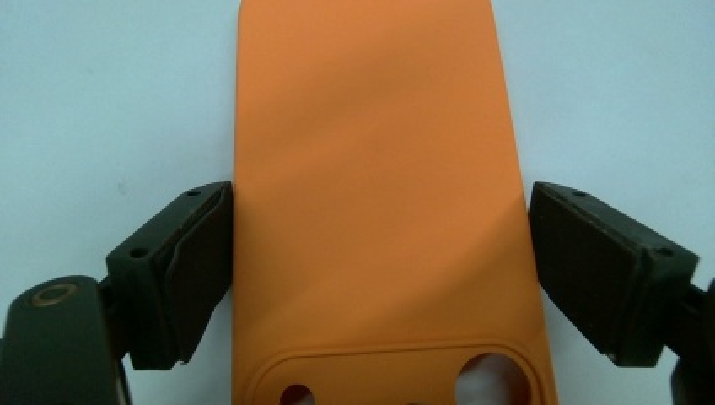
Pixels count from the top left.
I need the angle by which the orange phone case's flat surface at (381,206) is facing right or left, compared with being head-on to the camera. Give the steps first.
Normal (right, down, forward): [0.00, -0.24, -0.97]
Result: right by 4°
